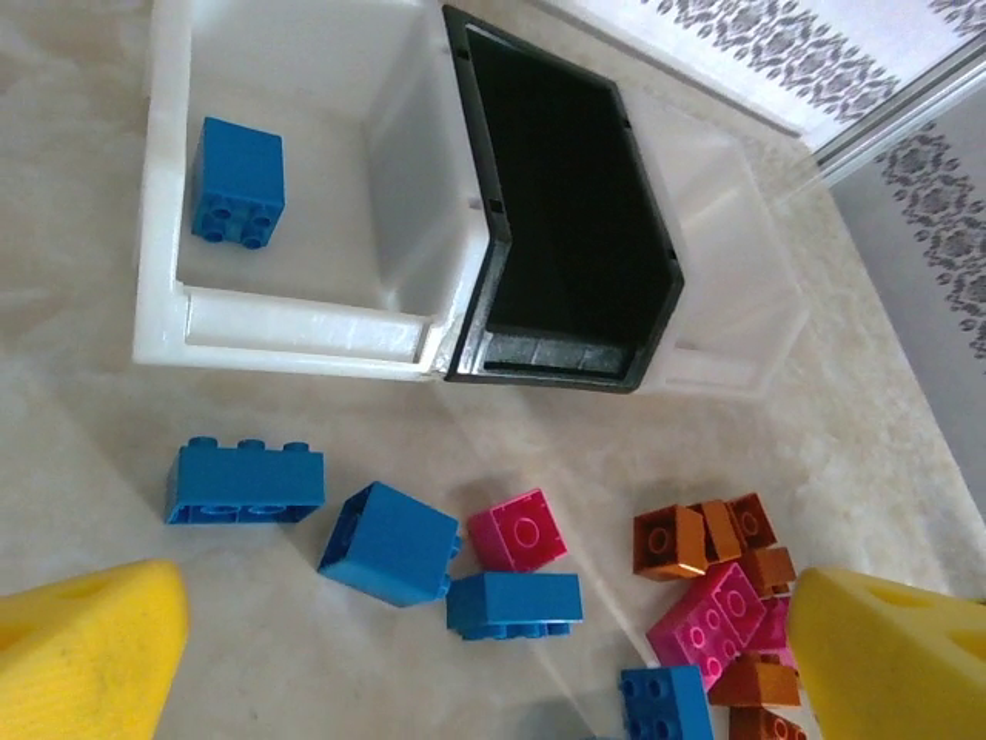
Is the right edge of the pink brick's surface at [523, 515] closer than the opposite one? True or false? false
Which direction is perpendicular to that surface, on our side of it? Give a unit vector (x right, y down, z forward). (0.48, -0.42, -0.77)
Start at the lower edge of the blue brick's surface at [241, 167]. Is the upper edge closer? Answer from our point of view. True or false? false
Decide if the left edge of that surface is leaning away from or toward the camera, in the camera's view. toward
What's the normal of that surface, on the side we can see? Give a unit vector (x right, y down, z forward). (0.52, -0.39, -0.76)
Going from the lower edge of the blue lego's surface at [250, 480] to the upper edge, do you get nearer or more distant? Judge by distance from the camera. more distant
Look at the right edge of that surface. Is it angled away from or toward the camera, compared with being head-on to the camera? away
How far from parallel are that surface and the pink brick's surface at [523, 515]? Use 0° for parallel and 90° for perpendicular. 4 deg
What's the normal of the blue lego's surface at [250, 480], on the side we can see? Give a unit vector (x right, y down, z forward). (0.53, -0.38, -0.76)
